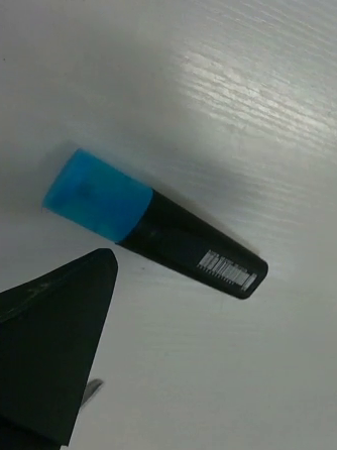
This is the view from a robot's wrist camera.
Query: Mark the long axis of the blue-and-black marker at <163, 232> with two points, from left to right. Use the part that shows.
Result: <57, 177> and <262, 283>
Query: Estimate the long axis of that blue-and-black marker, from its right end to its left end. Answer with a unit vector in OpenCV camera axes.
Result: (-0.79, -0.43, -0.43)
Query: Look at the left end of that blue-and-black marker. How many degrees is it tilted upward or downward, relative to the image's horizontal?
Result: 27 deg up
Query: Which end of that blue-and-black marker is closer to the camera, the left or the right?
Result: left
